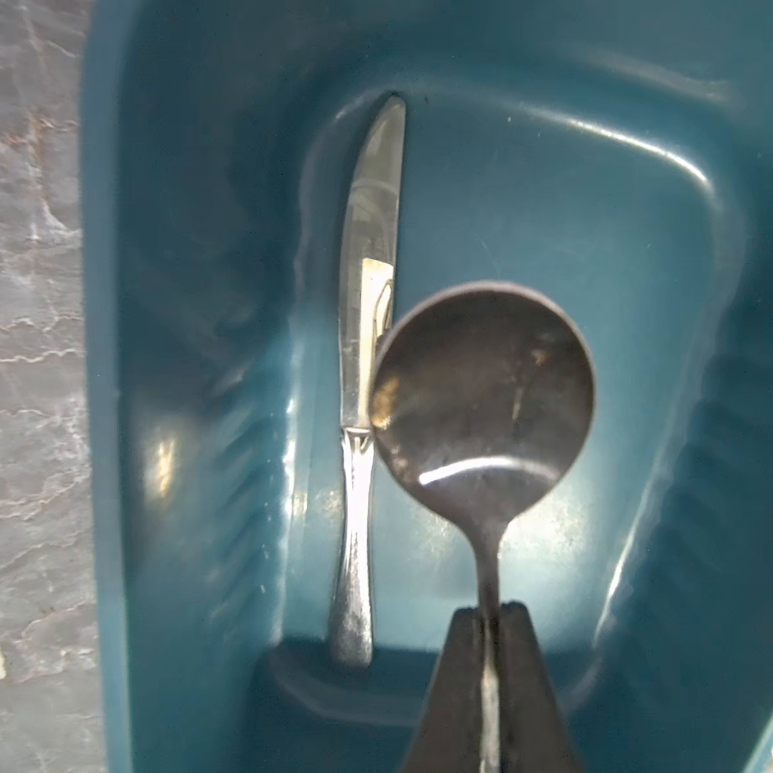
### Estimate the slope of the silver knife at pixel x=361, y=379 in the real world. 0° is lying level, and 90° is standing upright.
1°

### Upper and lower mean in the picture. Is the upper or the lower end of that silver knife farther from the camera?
the lower end

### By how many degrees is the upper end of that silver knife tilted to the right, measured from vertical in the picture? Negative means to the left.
3

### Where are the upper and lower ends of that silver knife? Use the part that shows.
x=375, y=91 and x=347, y=668

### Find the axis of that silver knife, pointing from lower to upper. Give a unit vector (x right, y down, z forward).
[0.06, -0.95, -0.31]

